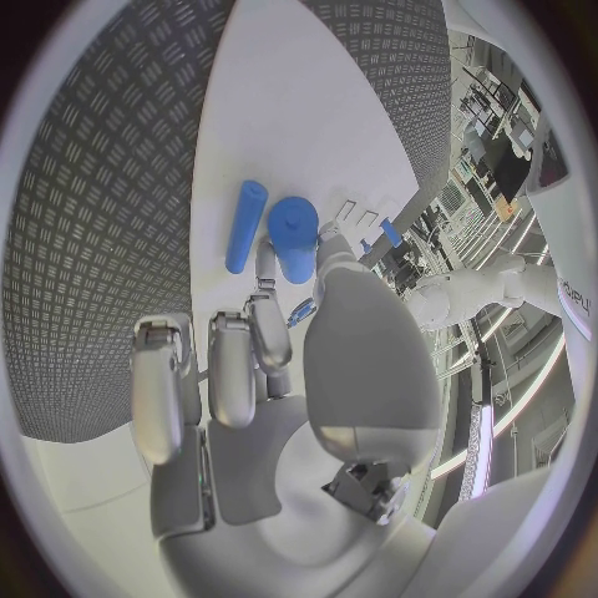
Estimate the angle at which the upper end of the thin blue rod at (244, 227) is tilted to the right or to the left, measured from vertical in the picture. to the right by 16°
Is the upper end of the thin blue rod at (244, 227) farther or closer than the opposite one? closer
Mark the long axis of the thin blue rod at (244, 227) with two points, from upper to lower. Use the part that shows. (258, 182) and (232, 272)
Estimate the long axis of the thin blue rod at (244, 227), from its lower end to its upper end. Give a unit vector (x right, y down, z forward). (0.48, -0.53, -0.70)
